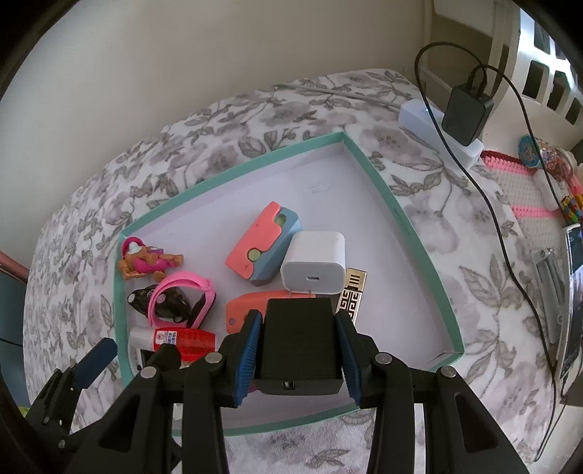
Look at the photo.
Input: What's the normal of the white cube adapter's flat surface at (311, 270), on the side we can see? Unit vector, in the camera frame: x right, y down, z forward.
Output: x=-0.20, y=0.46, z=-0.87
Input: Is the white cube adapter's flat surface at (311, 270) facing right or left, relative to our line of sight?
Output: left
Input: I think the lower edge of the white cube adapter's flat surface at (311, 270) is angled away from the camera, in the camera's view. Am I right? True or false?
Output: true
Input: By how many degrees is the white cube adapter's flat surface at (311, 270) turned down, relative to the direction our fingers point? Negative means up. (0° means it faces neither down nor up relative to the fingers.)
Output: 18
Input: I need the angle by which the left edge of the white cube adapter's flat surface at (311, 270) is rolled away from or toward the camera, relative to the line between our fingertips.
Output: 10° away from the camera
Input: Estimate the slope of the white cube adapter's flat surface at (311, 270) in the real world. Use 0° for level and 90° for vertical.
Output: 53°
